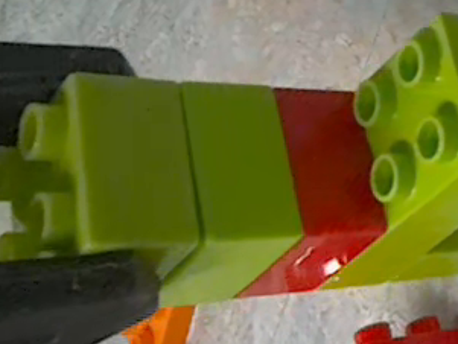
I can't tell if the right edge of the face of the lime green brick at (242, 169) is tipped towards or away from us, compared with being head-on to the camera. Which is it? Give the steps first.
Normal (right, down, forward): [0.31, -0.44, -0.84]
Result: Away
